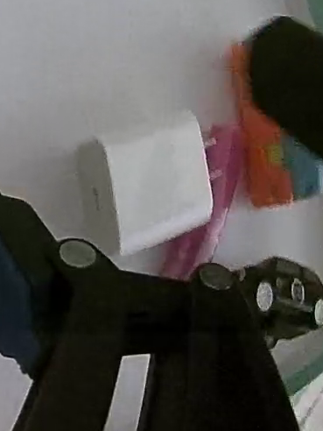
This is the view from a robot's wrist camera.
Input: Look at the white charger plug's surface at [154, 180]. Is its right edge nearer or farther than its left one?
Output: farther
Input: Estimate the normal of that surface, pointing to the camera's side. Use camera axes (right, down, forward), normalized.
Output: (0.56, 0.00, -0.83)
